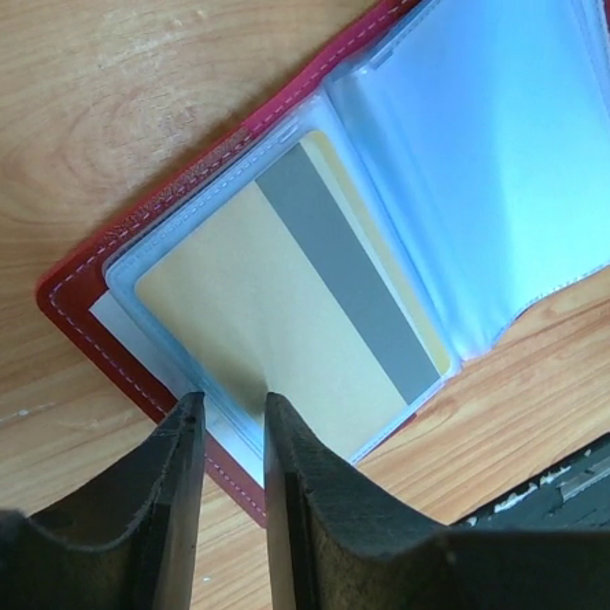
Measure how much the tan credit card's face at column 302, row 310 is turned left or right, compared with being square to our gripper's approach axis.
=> Right by 23°.
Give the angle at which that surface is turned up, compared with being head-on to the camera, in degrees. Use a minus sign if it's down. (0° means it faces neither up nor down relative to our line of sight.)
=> -24
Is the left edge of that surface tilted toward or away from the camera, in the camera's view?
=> Toward the camera.
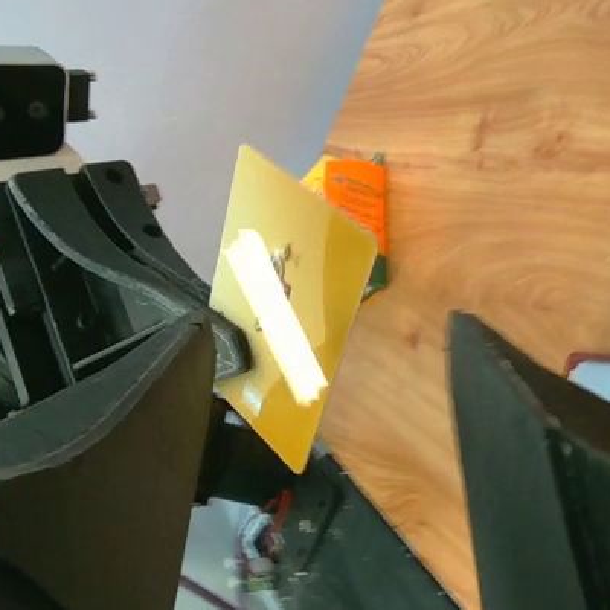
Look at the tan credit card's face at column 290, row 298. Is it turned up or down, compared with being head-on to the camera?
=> Down.
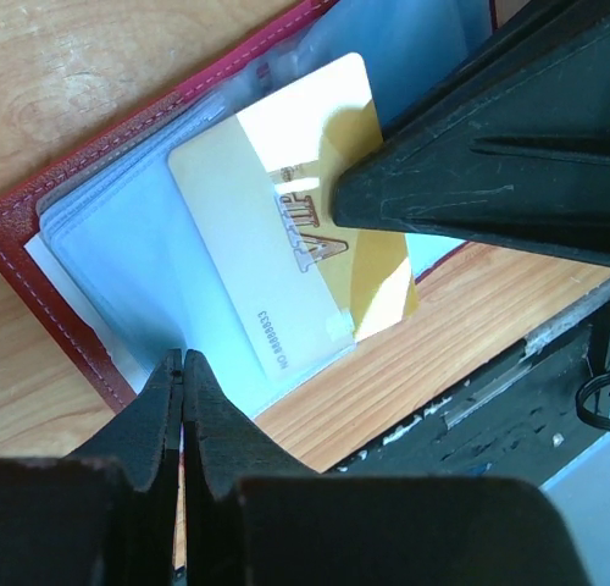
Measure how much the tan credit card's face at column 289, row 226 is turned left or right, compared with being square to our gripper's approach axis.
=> Right by 15°.
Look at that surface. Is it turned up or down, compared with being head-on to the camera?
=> Down.
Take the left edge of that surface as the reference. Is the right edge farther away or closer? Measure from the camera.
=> Farther away.
